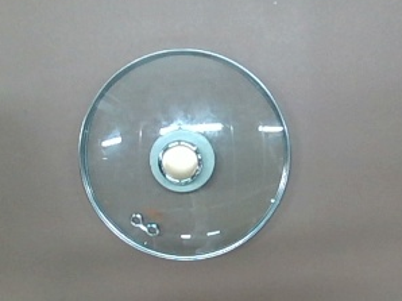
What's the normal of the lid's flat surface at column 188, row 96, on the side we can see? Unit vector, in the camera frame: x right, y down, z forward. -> [-0.05, 0.06, -1.00]
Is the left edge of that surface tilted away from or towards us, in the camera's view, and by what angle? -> Away by 4°
